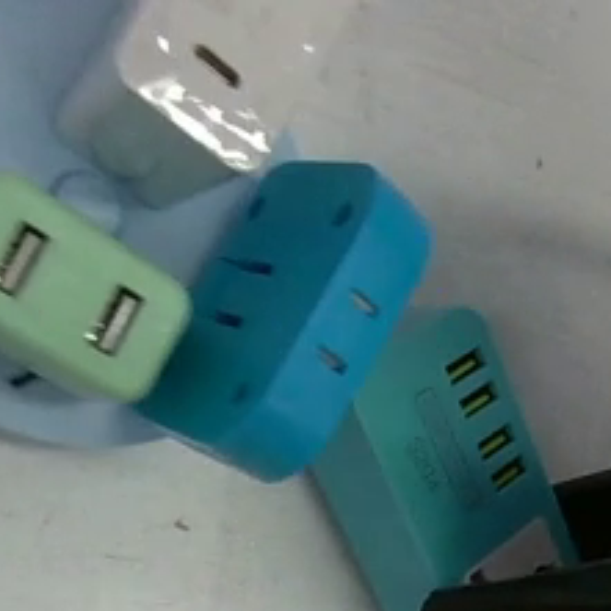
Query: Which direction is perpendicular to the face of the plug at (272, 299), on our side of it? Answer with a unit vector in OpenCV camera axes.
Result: (-0.69, -0.57, -0.46)
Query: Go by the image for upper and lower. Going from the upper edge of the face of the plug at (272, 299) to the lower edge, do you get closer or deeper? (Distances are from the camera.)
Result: closer
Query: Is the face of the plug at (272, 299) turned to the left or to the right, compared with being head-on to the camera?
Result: left
